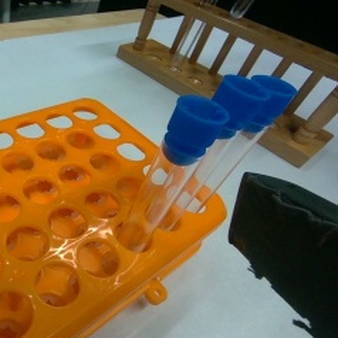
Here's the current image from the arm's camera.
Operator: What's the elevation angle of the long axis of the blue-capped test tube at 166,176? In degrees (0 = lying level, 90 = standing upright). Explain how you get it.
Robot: Ends: upper 208,100; lower 128,247
Axis, lower to upper (right, down, forward): (0.34, -0.68, -0.65)
Up: (0.38, -0.70, -0.61)
Result: 86 deg
